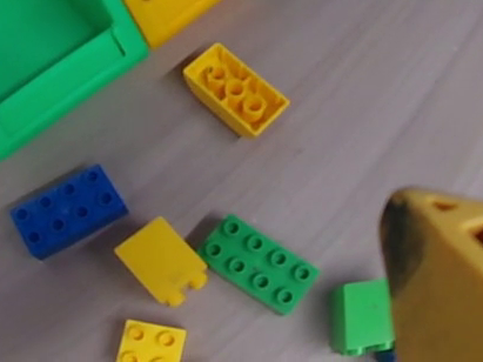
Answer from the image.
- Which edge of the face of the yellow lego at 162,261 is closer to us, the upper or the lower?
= the lower edge
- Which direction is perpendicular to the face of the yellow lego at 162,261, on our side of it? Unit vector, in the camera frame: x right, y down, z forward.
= [0.07, -0.30, -0.95]
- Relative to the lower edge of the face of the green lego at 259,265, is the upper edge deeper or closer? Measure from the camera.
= deeper
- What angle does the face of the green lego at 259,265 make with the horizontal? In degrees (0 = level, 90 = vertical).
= 2 degrees
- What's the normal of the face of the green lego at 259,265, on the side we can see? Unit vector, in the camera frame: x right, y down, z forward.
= [0.07, -0.34, -0.94]
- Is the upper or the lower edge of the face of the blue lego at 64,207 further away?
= the upper edge
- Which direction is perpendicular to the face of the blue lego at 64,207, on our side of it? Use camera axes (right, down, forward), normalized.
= [0.06, -0.29, -0.95]
